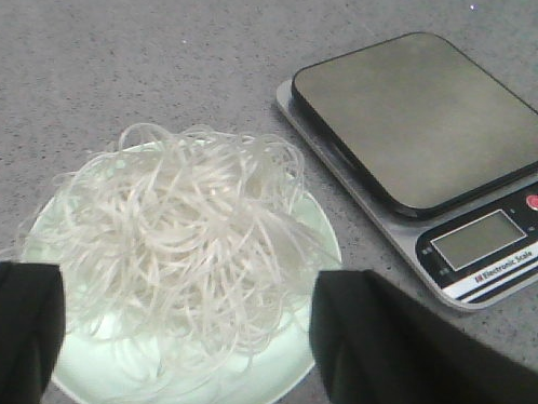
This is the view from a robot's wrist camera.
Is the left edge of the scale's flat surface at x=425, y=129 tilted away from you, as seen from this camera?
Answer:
no
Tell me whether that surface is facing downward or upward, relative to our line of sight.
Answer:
upward
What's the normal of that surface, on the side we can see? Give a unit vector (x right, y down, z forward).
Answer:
[0.12, -0.60, -0.79]
